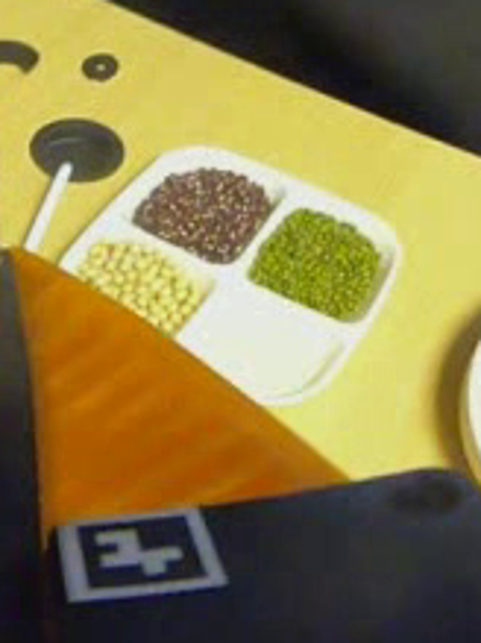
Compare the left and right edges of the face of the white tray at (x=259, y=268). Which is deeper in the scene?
The right edge
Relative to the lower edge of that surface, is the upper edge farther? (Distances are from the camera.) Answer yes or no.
Yes
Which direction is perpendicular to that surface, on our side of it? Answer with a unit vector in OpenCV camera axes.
x=0.25, y=-0.48, z=-0.84
